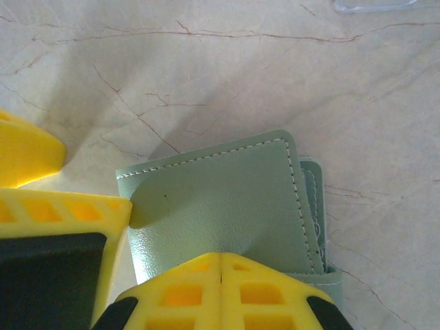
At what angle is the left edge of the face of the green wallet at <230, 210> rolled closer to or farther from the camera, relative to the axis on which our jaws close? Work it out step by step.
Normal (right, down, forward): x=-0.20, y=0.07, z=-0.98
Line between the fingertips: x=1.00, y=-0.01, z=0.00
Result: 12° farther
